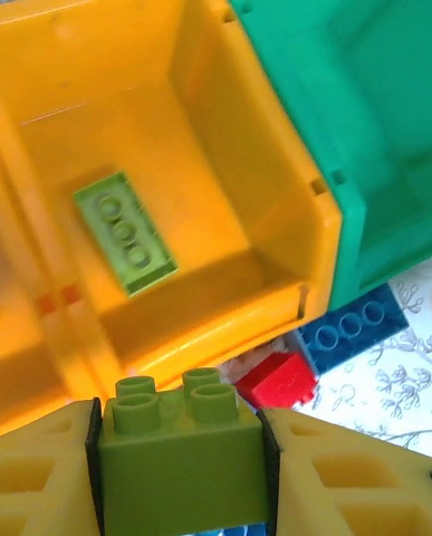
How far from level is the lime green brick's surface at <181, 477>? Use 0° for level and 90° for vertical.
12 deg
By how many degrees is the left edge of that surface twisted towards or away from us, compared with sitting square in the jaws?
6 deg towards
